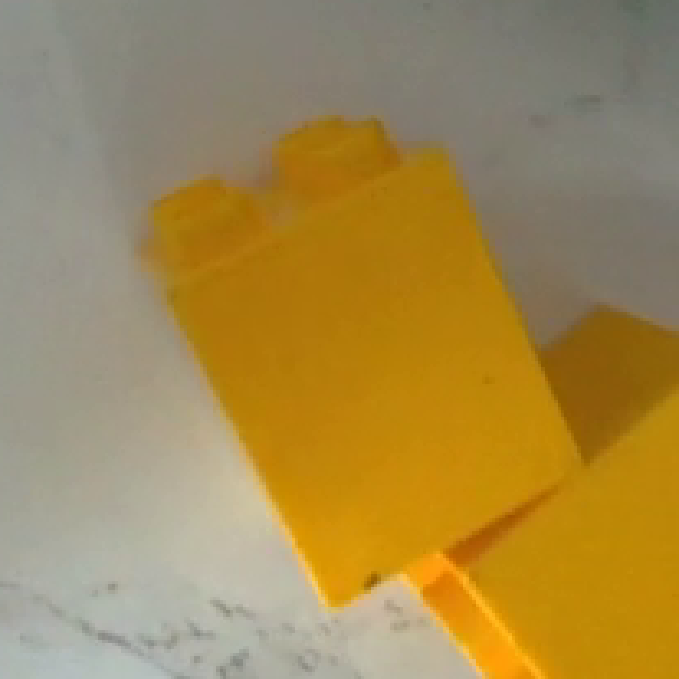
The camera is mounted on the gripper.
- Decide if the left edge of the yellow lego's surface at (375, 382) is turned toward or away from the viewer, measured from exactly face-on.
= Toward the viewer
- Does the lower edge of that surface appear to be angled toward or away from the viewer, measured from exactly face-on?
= Away from the viewer
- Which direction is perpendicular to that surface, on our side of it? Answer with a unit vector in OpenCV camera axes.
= x=0.22, y=0.17, z=-0.96
